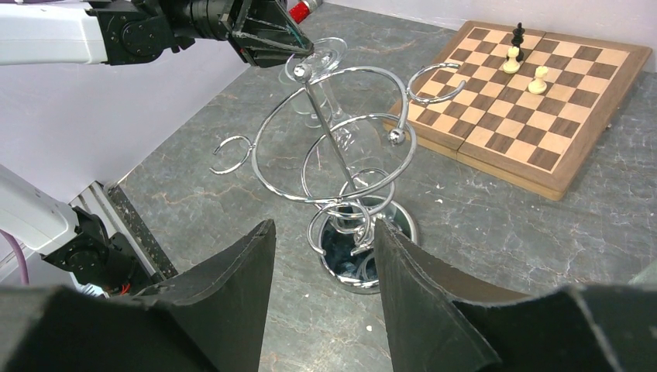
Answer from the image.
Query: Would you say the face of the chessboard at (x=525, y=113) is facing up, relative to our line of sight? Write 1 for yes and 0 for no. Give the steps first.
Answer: Normal (right, down, forward): (-0.30, -0.54, -0.79)
Result: 1
